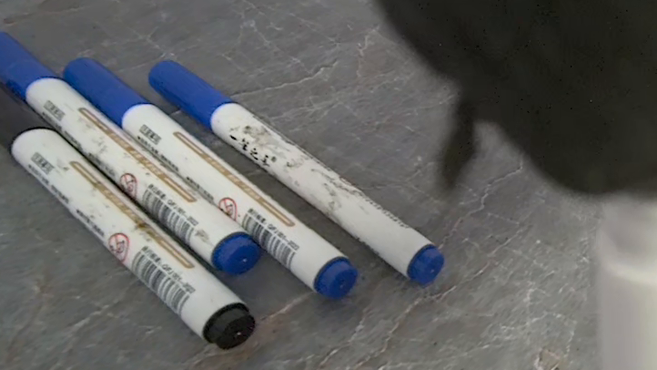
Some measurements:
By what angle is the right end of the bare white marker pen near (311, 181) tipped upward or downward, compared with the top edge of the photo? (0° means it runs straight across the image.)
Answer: Down by 36 degrees.
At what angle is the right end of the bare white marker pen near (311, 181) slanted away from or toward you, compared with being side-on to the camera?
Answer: Toward by 39 degrees.
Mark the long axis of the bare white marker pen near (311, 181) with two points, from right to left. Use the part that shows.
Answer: (438, 274) and (154, 65)
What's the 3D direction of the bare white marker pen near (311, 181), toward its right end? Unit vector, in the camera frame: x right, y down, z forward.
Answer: (0.64, 0.49, -0.59)
